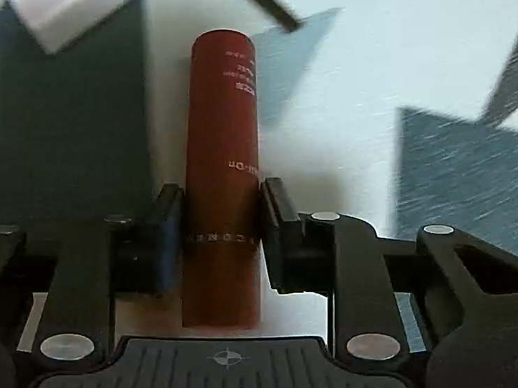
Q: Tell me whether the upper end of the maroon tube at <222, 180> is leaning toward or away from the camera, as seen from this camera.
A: away from the camera
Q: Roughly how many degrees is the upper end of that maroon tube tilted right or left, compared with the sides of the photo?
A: right by 1°
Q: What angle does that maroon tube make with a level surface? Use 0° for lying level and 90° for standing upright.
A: 2°
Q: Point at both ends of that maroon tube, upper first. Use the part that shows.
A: <226, 30> and <219, 329>
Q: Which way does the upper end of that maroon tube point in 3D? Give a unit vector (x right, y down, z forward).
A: (-0.01, -0.94, 0.34)
